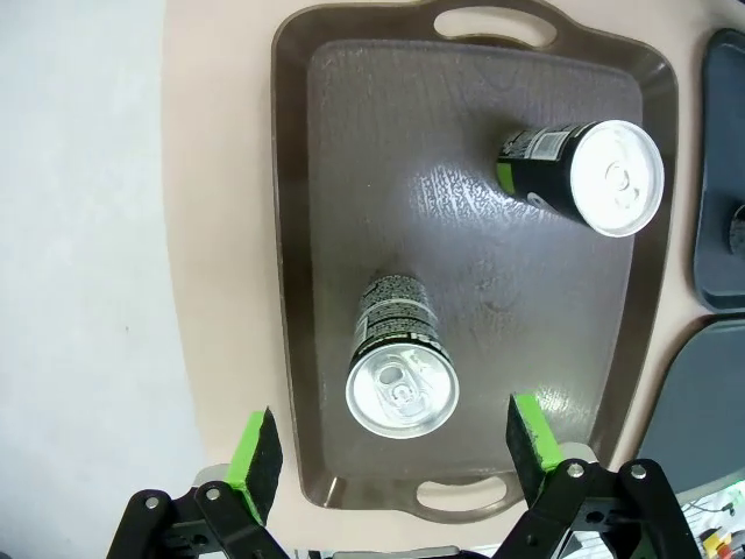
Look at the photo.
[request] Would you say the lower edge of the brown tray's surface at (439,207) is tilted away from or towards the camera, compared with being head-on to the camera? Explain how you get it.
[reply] Normal (right, down, forward): x=0.01, y=0.31, z=-0.95
Result: away from the camera
